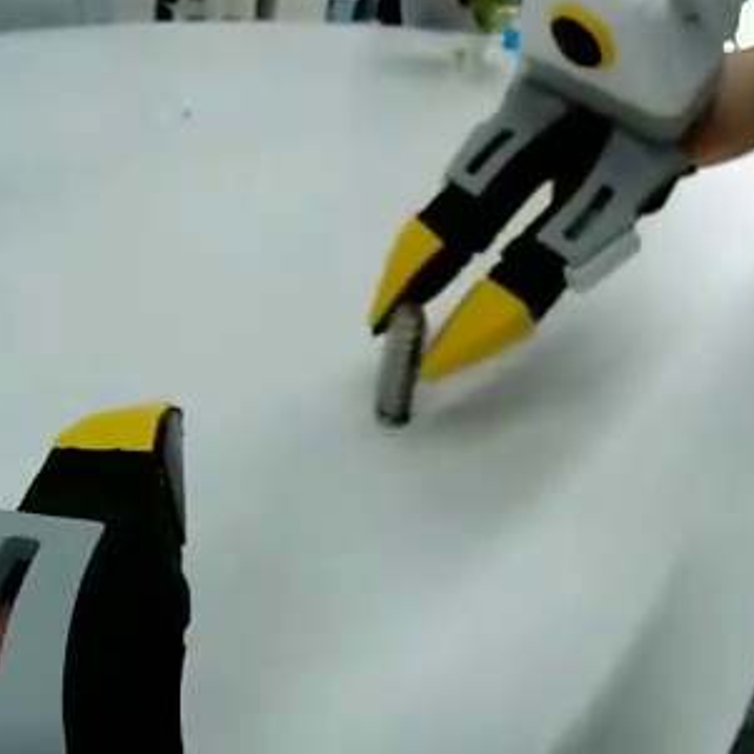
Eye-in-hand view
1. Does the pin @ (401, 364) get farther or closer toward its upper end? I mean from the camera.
closer
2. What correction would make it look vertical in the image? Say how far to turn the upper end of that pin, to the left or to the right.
turn it to the left by 13°
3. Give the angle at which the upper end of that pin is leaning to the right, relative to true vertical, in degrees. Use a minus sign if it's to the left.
2
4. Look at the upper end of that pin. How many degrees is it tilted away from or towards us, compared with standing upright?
away from us by 4°
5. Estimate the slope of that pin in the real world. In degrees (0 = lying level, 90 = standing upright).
85°
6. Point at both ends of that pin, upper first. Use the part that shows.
(415, 303) and (387, 425)
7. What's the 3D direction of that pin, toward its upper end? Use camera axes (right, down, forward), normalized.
x=0.16, y=-0.75, z=-0.64
